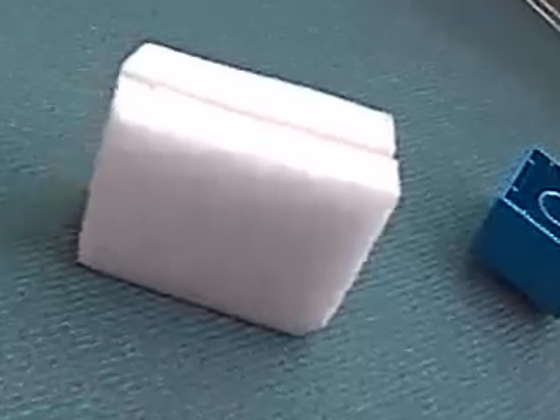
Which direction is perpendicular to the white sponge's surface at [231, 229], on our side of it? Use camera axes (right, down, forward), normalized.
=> x=-0.05, y=0.63, z=-0.78
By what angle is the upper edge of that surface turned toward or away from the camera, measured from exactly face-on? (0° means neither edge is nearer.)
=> Toward by 40 degrees.
